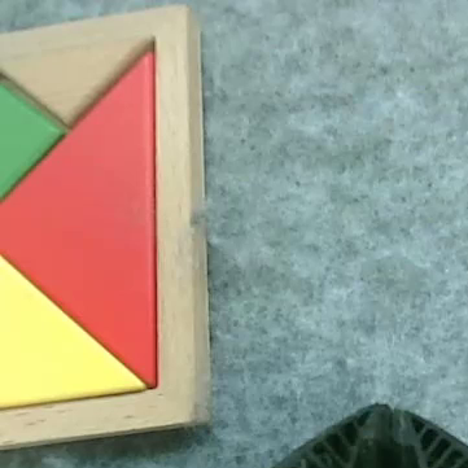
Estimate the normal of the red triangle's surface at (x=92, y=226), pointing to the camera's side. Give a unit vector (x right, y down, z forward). [-0.34, -0.37, -0.86]
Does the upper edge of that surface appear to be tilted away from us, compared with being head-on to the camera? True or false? true
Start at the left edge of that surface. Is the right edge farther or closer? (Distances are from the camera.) closer
